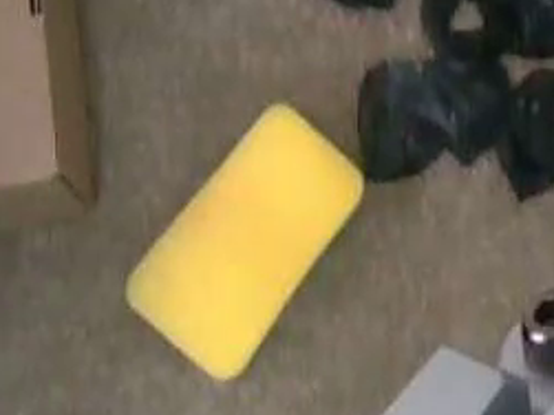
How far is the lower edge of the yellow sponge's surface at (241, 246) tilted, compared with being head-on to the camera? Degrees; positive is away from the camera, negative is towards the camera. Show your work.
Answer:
Normal (right, down, forward): x=0.01, y=-0.14, z=-0.99
Result: -6
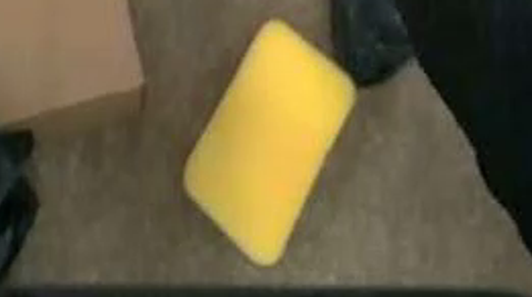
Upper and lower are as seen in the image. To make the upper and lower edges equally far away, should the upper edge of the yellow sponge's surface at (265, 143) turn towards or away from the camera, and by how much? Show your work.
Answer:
Normal (right, down, forward): x=0.13, y=-0.12, z=-0.98
Result: turn it 7 deg towards the camera
